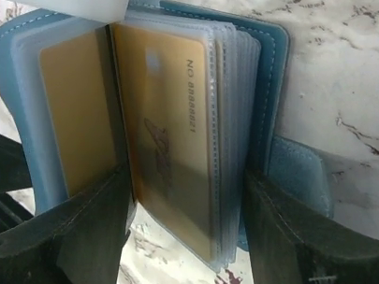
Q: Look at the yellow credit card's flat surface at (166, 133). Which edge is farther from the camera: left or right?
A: Left.
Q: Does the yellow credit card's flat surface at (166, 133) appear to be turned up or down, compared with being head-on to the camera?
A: Down.
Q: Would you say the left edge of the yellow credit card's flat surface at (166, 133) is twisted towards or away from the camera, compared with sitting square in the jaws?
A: Away.
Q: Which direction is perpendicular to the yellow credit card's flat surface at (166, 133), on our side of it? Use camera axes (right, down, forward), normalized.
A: (-0.70, 0.39, -0.60)
